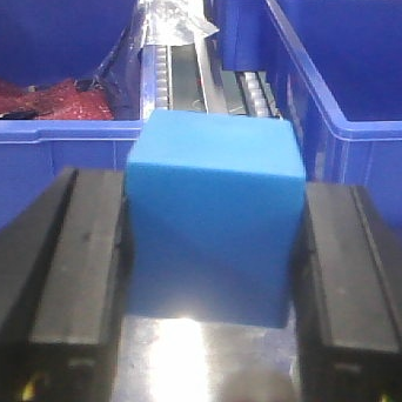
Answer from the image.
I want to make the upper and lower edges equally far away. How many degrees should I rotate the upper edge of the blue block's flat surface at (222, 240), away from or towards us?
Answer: turn it 42° away from us
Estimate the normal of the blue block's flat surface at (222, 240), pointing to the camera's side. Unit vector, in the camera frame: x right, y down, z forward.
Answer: x=-0.02, y=0.62, z=-0.79
